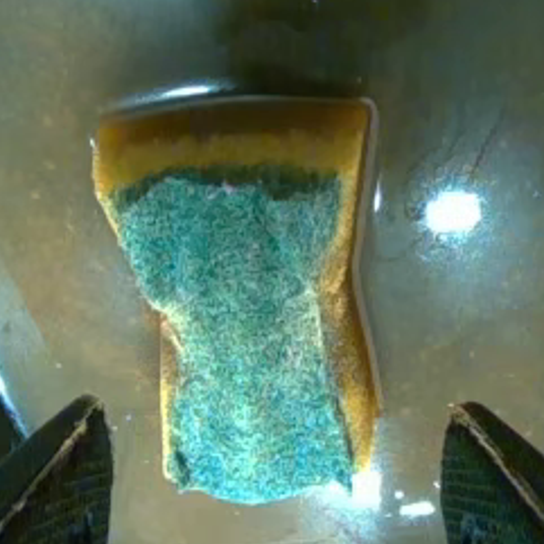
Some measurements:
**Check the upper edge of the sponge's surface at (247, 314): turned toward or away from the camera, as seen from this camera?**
Toward the camera.

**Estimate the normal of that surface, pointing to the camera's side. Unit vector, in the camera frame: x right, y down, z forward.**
[-0.05, 0.60, -0.80]

